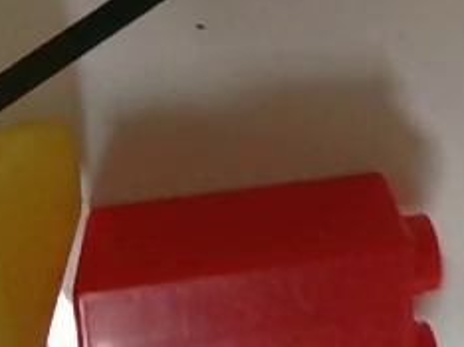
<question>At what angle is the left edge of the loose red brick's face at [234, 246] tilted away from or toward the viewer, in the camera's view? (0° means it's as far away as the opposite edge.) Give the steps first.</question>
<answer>Normal (right, down, forward): (-0.07, -0.82, -0.57)
Result: 6° away</answer>
